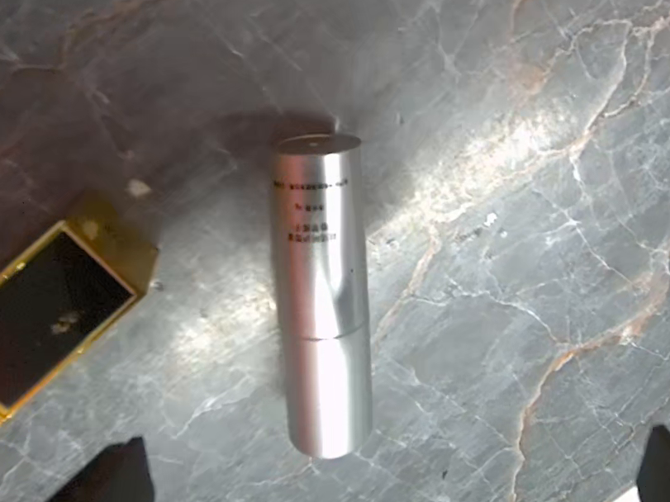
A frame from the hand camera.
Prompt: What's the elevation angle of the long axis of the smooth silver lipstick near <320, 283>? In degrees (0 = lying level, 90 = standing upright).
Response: 0°.

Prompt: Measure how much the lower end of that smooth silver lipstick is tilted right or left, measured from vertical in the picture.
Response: 5° right.

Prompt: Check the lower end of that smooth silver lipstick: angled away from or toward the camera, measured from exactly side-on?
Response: Away from the camera.

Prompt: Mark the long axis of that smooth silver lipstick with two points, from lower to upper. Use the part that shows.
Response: <334, 459> and <307, 125>

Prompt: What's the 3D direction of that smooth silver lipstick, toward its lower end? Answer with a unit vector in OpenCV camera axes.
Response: (0.08, 0.92, 0.39)

